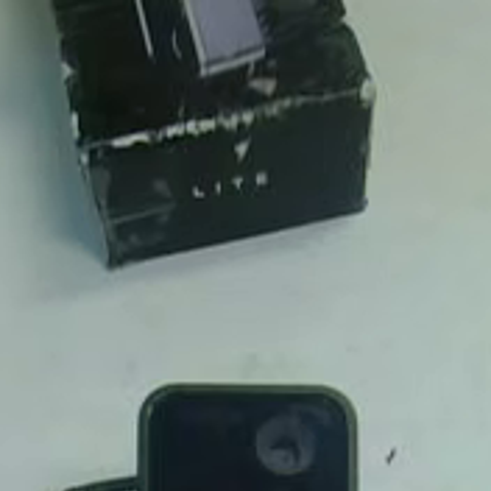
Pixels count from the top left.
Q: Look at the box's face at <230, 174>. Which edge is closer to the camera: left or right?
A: left
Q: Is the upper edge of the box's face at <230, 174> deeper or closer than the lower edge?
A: closer
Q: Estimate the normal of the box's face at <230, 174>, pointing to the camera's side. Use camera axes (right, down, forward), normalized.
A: x=0.19, y=0.62, z=-0.76
